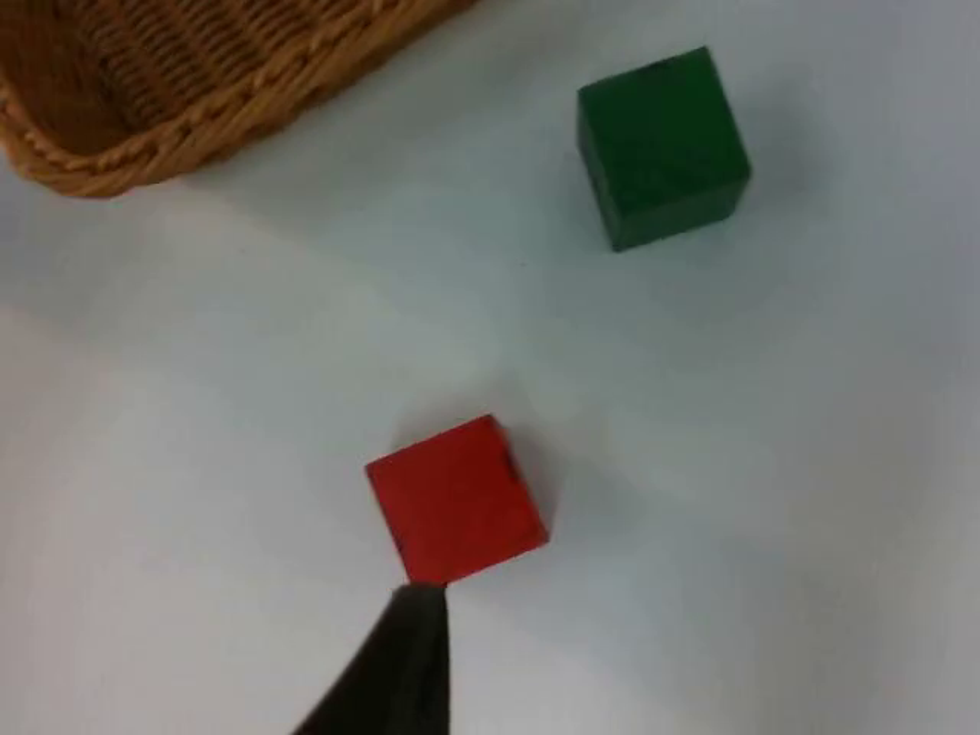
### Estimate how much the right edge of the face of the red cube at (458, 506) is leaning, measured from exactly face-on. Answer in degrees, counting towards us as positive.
8

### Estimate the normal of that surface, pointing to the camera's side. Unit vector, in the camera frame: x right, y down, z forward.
x=-0.11, y=-0.14, z=-0.98

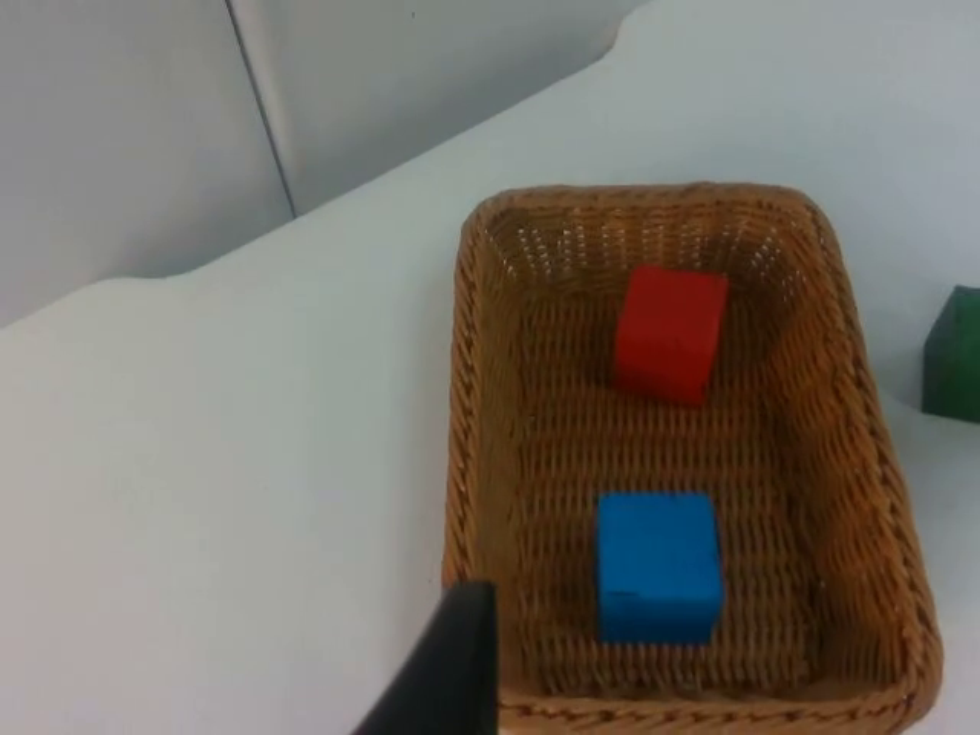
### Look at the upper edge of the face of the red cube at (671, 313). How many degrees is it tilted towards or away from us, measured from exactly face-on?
38 degrees away.

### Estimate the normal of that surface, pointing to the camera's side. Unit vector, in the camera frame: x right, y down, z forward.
x=-0.07, y=-0.57, z=-0.82

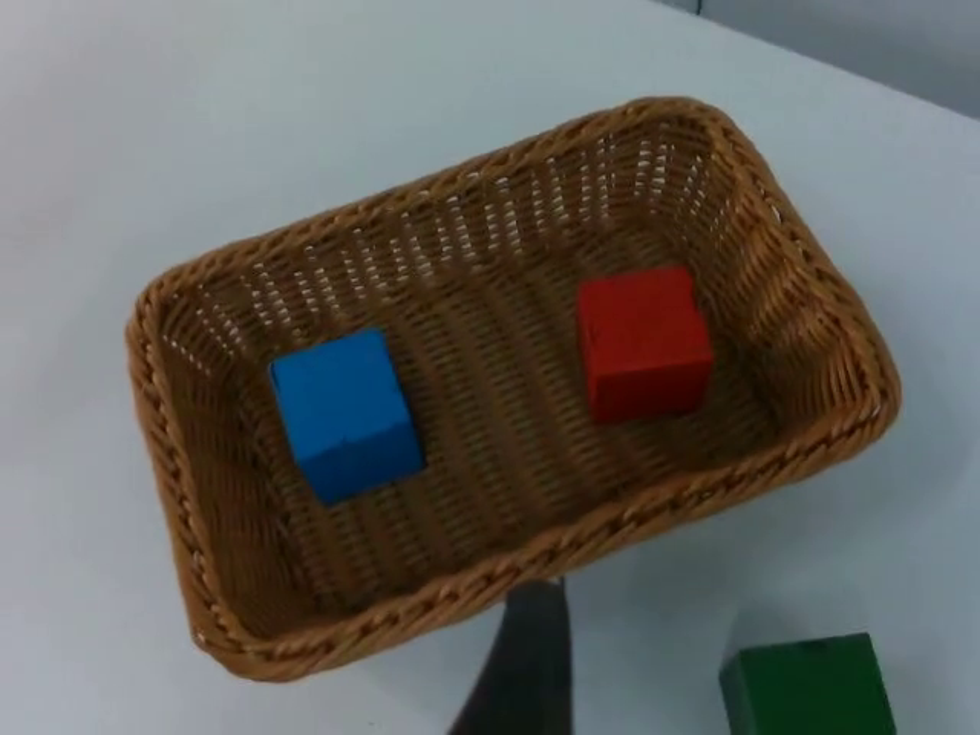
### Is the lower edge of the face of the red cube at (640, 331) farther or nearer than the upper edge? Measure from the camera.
Nearer.

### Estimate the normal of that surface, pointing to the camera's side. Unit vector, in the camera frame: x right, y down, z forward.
x=-0.08, y=-0.46, z=-0.88

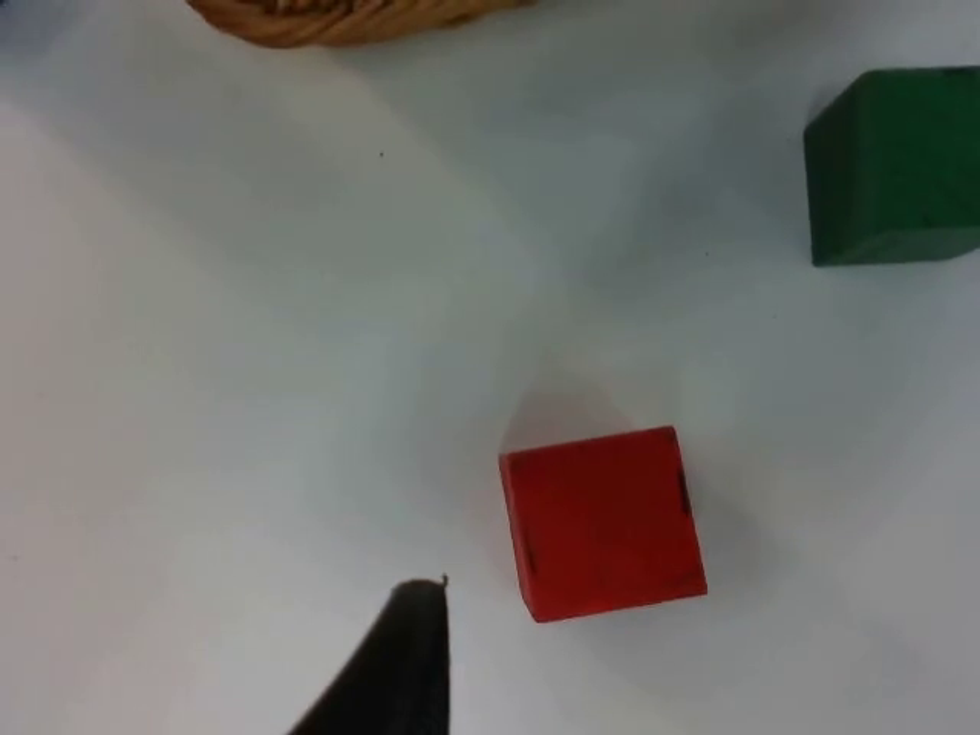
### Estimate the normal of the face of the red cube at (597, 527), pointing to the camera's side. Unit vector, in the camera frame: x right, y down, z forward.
x=0.02, y=-0.11, z=-0.99

